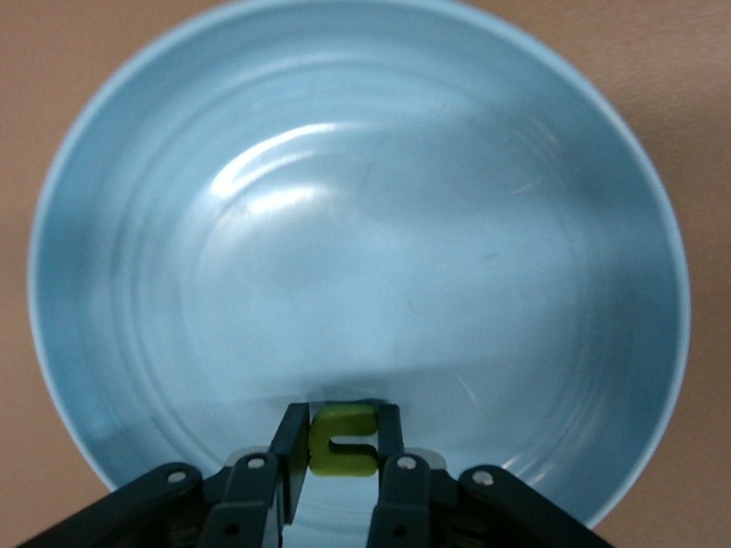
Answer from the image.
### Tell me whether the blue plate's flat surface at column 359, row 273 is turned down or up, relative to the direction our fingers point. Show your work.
Normal (right, down, forward): x=-0.10, y=0.26, z=-0.96
Fingers: x=0.01, y=-0.08, z=1.00
Result: Down

